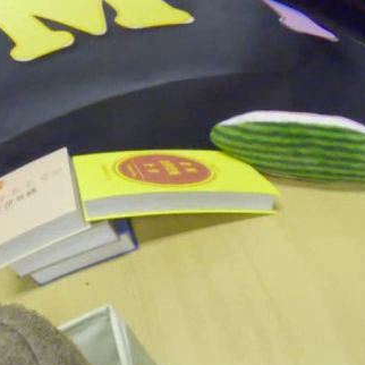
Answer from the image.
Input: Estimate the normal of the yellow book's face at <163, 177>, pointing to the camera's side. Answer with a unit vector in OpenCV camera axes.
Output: (0.05, -0.89, -0.45)
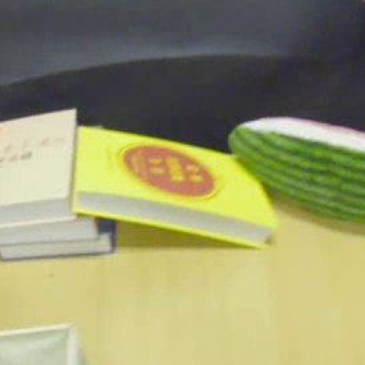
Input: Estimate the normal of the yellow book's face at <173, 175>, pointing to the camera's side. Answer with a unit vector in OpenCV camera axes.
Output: (0.29, -0.80, -0.53)
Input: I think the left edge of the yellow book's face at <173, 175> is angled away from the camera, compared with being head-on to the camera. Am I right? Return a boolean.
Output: false
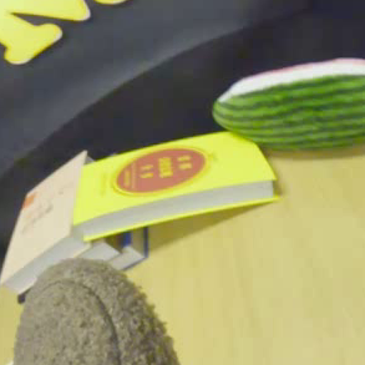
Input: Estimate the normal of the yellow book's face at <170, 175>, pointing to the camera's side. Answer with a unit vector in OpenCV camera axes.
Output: (-0.27, -0.81, -0.52)
